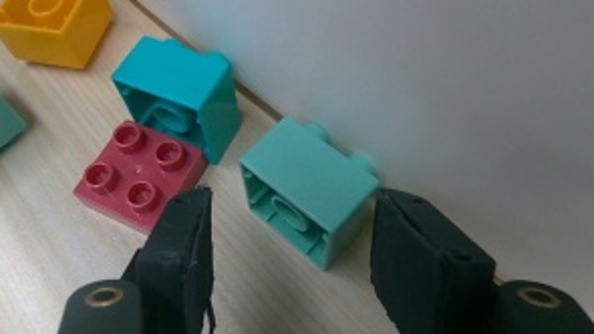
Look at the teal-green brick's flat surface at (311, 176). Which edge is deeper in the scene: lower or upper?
The upper edge
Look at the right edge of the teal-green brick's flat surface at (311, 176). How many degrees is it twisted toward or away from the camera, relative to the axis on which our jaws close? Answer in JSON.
{"direction": "toward", "degrees": 5}
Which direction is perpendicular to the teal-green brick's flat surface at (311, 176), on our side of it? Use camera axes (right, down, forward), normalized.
[0.00, -0.50, -0.87]
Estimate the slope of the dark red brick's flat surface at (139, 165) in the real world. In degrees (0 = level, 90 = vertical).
2°
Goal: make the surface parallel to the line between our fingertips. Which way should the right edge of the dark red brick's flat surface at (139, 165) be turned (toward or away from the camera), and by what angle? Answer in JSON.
{"turn": "away", "degrees": 6}
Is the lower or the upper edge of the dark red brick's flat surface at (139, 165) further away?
The upper edge
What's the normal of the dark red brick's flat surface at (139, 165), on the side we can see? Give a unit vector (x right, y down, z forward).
[-0.01, -0.47, -0.88]
